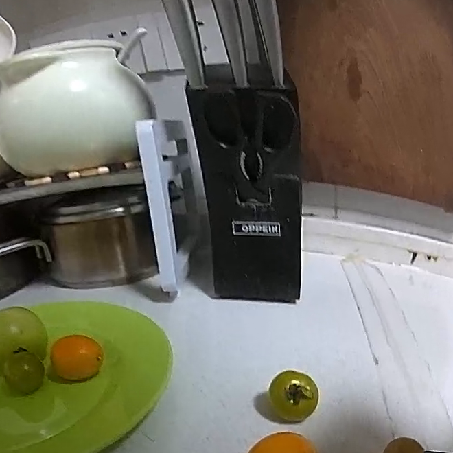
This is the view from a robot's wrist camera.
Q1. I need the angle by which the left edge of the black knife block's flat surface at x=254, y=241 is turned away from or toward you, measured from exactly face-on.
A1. 0 degrees

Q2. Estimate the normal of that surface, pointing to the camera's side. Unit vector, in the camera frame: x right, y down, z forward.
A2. [-0.06, 0.09, -0.99]

